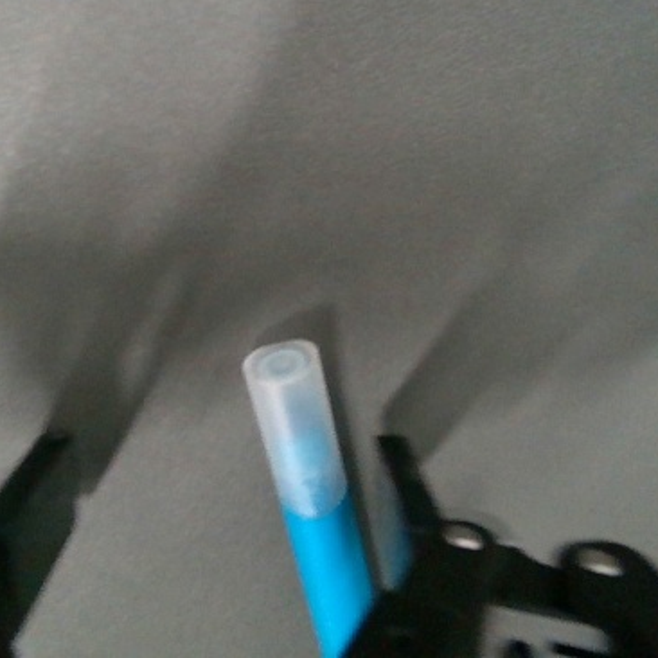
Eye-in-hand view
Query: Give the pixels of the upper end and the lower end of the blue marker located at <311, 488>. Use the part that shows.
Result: <273, 345> and <355, 652>
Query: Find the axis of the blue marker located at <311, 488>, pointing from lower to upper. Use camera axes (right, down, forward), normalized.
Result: x=-0.20, y=-0.86, z=-0.47
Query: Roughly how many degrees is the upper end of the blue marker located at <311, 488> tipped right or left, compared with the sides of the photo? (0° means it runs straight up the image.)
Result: 15 degrees left
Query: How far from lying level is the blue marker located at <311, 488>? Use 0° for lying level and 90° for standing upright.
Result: 2 degrees
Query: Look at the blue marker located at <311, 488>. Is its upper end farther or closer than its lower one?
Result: Closer
